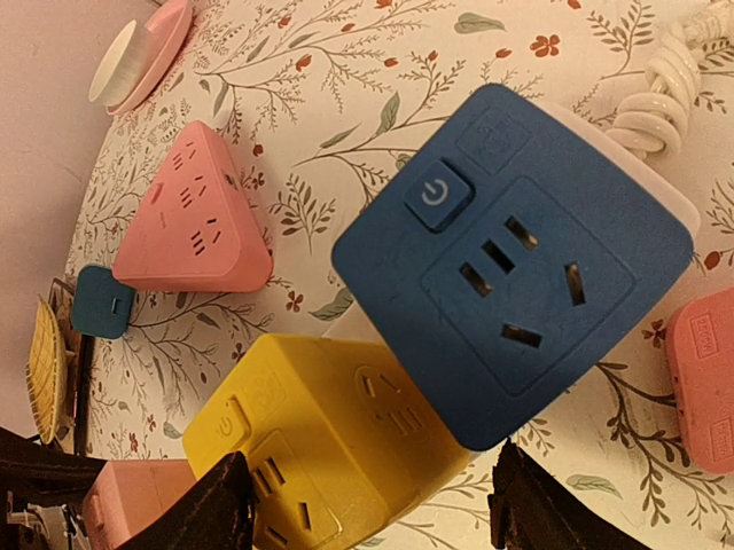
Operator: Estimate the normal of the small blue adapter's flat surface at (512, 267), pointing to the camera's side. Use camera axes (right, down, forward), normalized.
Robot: [-0.53, -0.17, -0.83]
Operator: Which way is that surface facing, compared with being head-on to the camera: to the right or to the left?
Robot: to the left
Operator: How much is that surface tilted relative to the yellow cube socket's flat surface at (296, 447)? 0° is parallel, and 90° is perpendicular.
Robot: 2°
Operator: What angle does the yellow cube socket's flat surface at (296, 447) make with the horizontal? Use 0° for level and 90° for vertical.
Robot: 1°
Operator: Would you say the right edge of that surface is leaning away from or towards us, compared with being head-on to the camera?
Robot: towards us
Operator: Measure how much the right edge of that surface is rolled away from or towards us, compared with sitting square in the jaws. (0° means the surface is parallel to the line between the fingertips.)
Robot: towards us by 29°
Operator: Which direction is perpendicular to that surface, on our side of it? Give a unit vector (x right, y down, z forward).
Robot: [-0.51, -0.20, -0.84]
